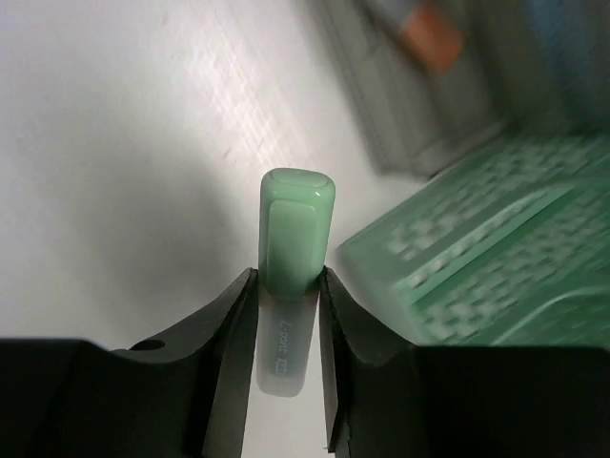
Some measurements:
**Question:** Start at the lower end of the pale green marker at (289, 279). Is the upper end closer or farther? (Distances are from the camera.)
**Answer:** Closer

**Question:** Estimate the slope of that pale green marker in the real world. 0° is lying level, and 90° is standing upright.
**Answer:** 18°

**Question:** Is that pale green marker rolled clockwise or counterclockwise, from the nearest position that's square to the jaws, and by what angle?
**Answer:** 4° clockwise

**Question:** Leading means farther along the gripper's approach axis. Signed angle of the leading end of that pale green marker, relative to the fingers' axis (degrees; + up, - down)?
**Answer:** 70

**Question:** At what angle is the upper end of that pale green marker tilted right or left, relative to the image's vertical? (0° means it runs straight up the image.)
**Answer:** 4° right

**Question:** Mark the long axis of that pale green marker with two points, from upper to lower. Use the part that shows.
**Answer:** (296, 169) and (281, 395)

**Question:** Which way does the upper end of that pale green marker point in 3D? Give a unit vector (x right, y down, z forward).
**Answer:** (0.07, -0.86, -0.50)

